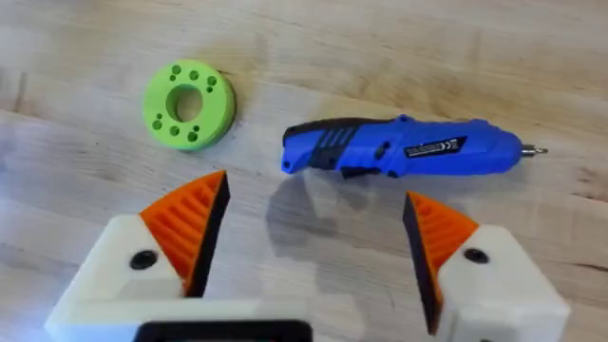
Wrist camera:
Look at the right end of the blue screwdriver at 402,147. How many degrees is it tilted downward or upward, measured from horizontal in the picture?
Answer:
2 deg down
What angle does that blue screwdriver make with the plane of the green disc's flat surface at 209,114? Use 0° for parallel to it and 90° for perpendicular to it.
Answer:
1 deg
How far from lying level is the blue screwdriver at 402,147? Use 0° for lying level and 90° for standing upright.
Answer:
1 deg
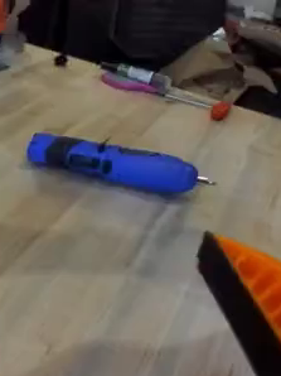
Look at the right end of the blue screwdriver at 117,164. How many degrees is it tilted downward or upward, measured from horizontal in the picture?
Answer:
12 deg down
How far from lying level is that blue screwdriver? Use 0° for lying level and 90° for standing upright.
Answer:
2 deg
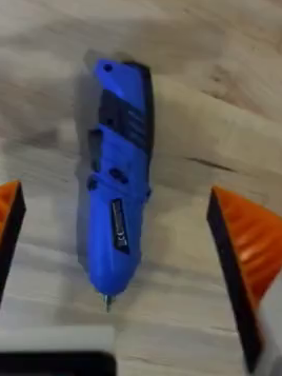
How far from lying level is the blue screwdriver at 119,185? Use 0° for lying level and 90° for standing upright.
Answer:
4 deg
